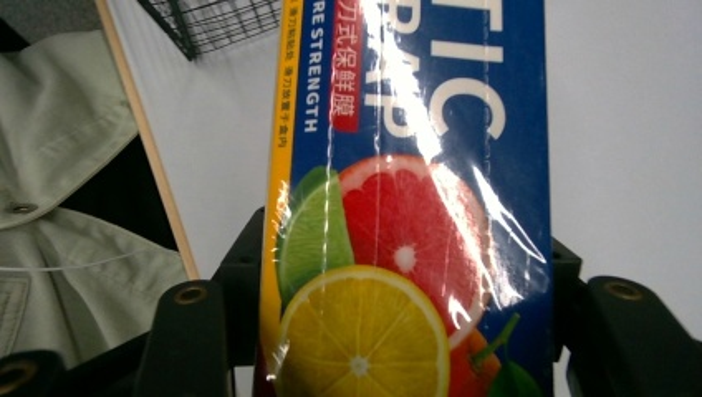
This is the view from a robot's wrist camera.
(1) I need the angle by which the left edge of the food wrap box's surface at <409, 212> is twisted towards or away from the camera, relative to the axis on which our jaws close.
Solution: away from the camera by 1°
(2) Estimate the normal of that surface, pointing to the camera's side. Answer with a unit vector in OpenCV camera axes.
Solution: (-0.01, -0.13, -0.99)
